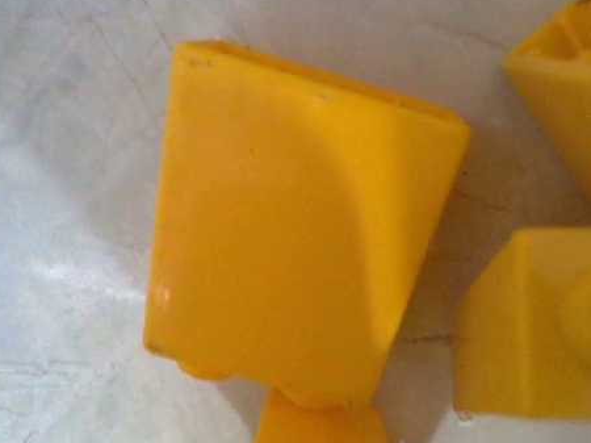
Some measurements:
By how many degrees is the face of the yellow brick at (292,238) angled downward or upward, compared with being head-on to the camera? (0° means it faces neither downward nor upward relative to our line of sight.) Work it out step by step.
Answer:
Normal (right, down, forward): [-0.17, 0.30, -0.94]
Result: down by 20 degrees
